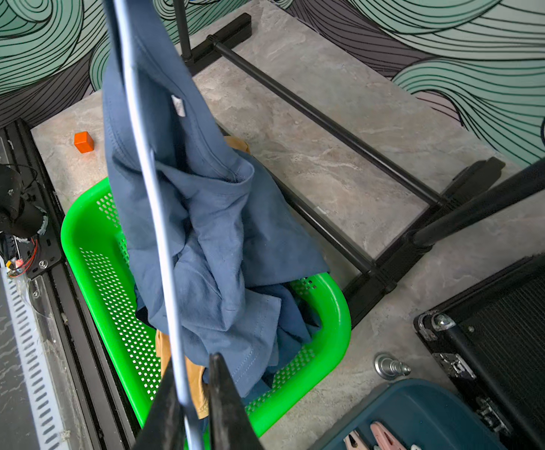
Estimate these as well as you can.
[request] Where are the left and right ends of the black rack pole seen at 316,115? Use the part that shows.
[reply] 207,38 and 443,205
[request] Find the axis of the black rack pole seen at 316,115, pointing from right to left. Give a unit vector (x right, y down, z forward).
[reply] [-0.69, -0.69, 0.20]
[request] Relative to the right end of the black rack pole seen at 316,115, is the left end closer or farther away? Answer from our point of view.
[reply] farther away
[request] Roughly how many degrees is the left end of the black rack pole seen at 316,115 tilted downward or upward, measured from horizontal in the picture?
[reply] up by 35 deg
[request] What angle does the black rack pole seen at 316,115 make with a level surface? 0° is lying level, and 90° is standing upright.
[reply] 0 deg
